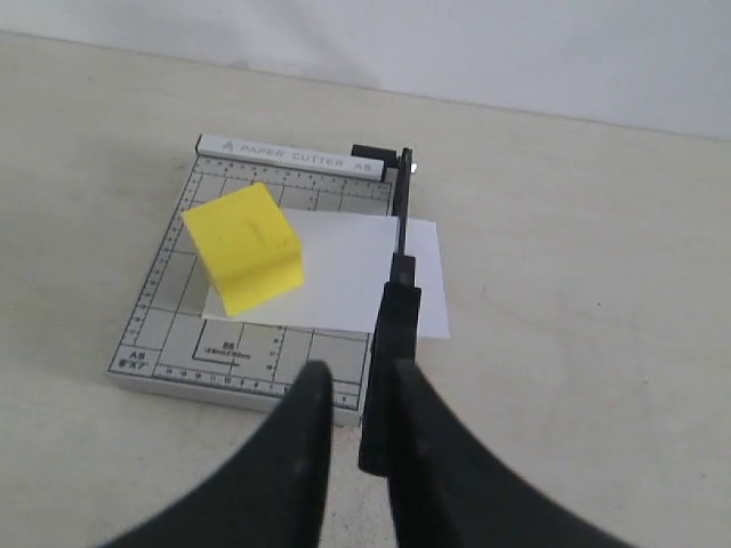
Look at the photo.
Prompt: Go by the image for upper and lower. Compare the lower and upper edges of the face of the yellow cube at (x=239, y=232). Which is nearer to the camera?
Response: The lower edge

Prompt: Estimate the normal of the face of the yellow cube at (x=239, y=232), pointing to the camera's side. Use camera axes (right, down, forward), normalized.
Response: (0.05, -0.50, -0.86)

